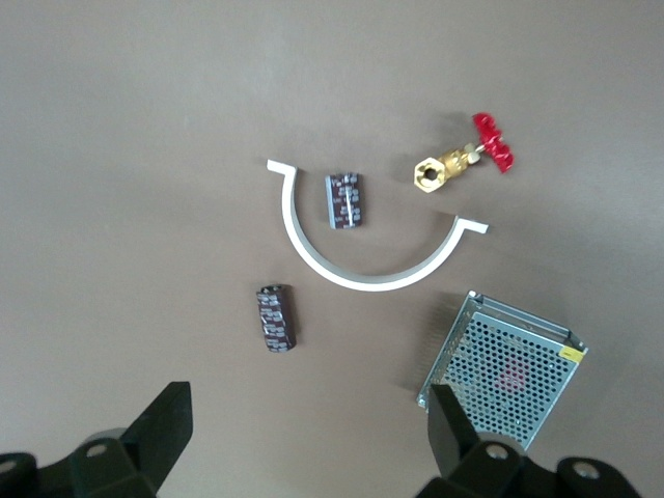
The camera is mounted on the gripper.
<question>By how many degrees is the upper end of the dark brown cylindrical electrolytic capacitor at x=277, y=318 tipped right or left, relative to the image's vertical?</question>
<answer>left by 10 degrees</answer>
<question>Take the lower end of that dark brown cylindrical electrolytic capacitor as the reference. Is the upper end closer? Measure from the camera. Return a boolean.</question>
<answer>true</answer>
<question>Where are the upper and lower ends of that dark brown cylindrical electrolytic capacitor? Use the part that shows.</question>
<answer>x=271, y=284 and x=283, y=351</answer>
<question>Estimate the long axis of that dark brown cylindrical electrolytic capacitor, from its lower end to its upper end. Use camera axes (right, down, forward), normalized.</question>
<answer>x=-0.14, y=-0.97, z=-0.18</answer>
